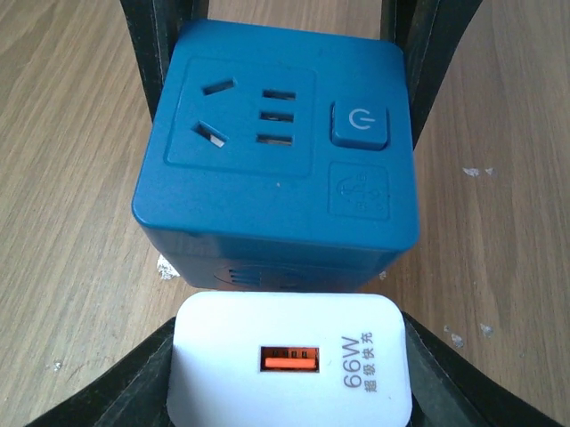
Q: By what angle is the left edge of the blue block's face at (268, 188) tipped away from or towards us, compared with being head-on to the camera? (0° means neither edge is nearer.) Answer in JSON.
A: {"direction": "towards", "degrees": 2}
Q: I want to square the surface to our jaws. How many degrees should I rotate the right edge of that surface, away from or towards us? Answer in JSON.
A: {"turn": "towards", "degrees": 5}
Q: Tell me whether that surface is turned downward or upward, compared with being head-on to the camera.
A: Up
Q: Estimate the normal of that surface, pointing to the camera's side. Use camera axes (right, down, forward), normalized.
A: x=0.07, y=-0.41, z=-0.91
